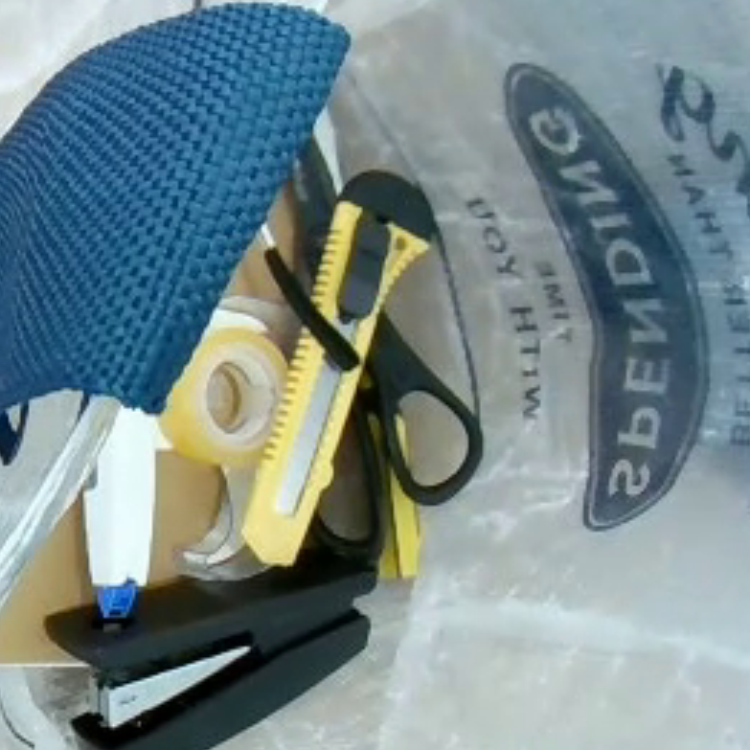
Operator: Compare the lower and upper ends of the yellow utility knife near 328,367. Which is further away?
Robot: upper
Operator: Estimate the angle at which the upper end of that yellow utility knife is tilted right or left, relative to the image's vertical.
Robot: 19° right
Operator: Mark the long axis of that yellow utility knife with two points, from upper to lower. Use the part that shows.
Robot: 388,173 and 258,557
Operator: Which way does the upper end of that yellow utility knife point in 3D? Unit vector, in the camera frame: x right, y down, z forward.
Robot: x=0.34, y=-0.93, z=0.15
